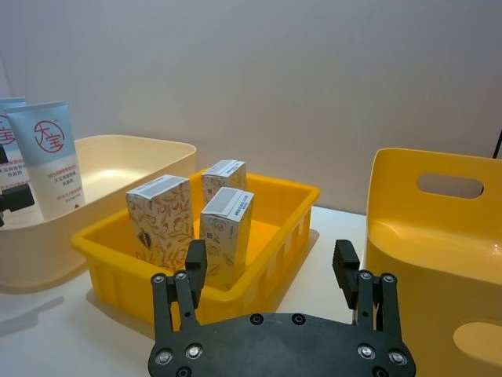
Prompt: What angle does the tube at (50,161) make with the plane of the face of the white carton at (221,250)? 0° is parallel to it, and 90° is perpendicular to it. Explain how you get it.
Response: Ends: upper (35,103); lower (65,215)
Axis, lower to upper (right, down, forward): x=0.00, y=-0.92, z=-0.39
Other normal: x=-0.24, y=0.39, z=-0.89
Result: 1 deg.

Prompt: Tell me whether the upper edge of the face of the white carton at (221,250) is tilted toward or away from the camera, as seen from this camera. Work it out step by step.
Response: Normal (right, down, forward): x=-0.24, y=0.39, z=-0.89
Result: Toward the camera.

